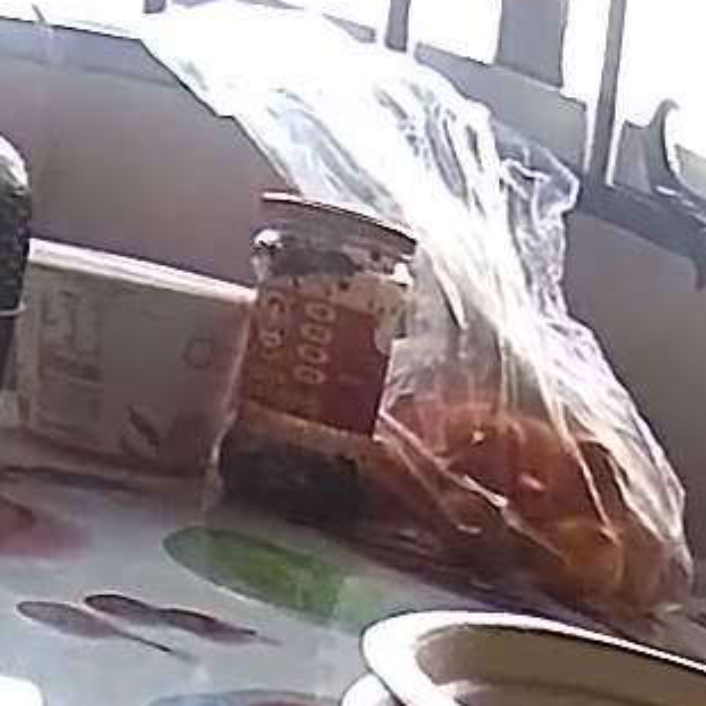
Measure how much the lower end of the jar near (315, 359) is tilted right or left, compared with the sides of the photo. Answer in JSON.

{"direction": "left", "degrees": 9}

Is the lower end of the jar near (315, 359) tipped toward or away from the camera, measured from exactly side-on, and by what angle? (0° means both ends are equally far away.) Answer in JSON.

{"direction": "away", "degrees": 5}

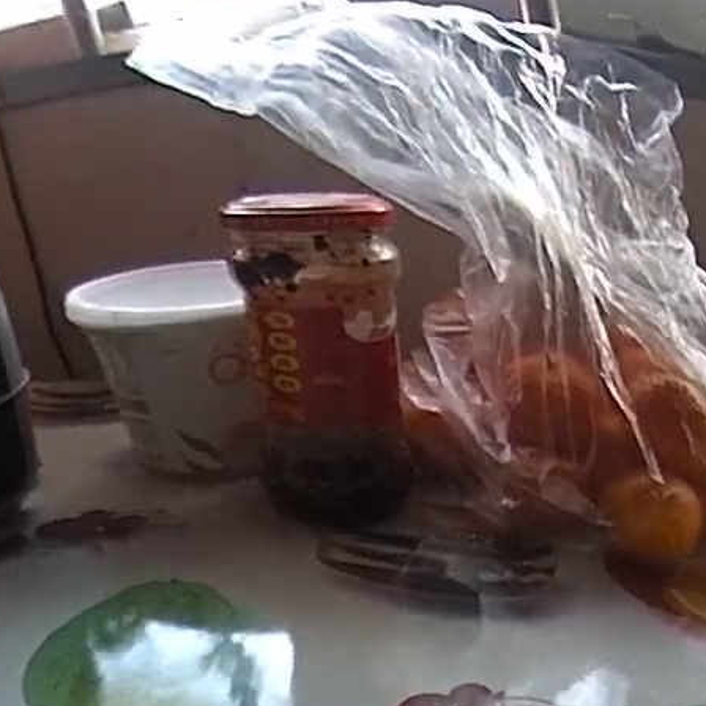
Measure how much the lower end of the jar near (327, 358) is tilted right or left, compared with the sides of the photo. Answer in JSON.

{"direction": "right", "degrees": 5}

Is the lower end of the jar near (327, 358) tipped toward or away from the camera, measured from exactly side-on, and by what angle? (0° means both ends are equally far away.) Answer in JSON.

{"direction": "away", "degrees": 16}

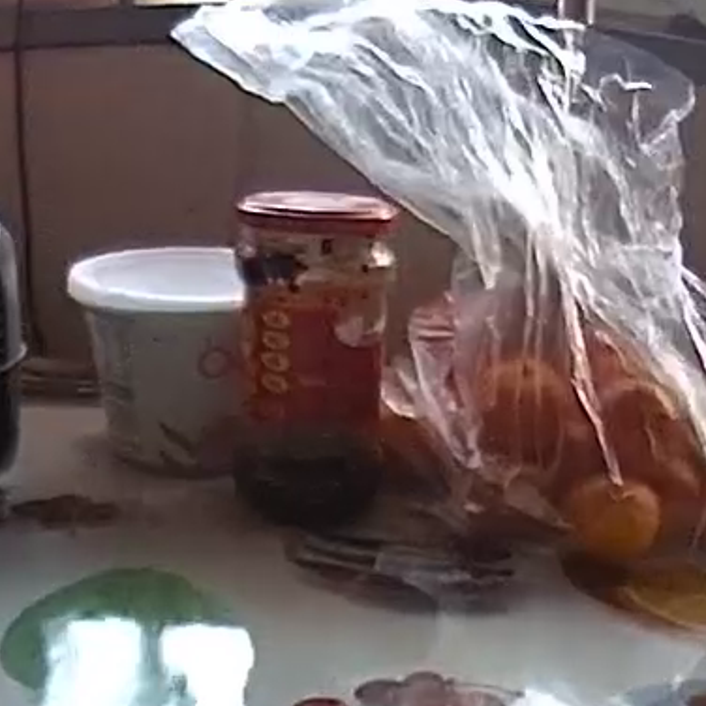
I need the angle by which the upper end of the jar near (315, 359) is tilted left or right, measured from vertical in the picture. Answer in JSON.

{"direction": "right", "degrees": 1}

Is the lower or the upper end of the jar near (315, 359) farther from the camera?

The lower end

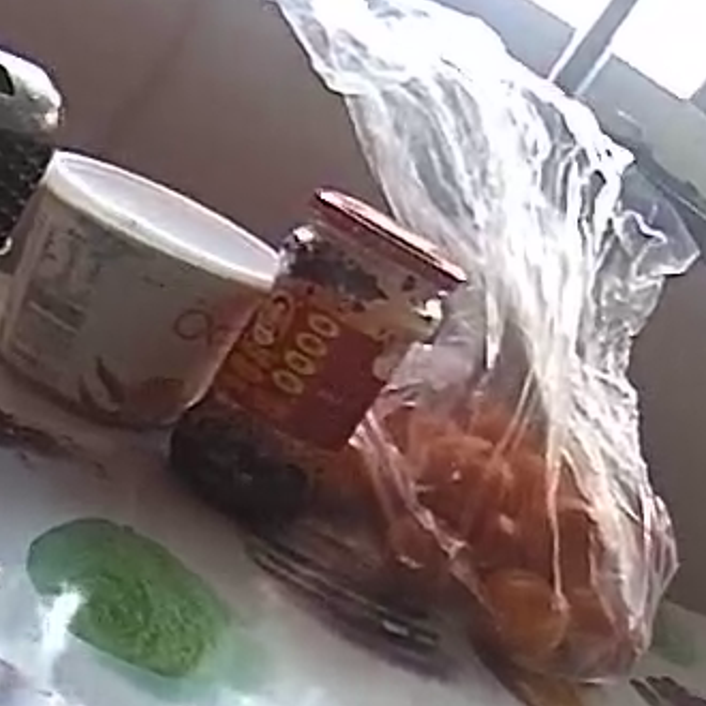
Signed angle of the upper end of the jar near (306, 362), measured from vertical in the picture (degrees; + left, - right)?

-32

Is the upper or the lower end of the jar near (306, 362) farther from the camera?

The lower end

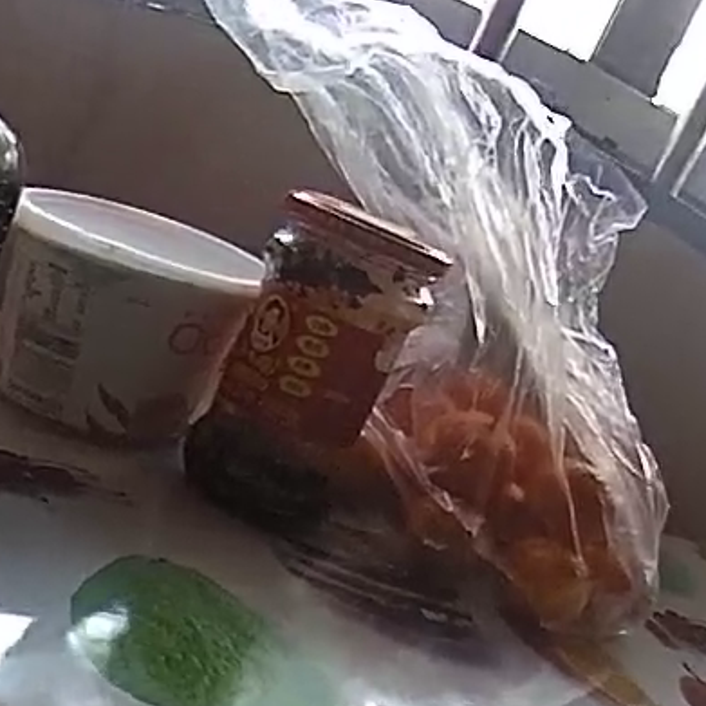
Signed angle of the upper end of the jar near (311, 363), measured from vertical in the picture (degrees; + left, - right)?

-25

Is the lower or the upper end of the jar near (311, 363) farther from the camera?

The lower end

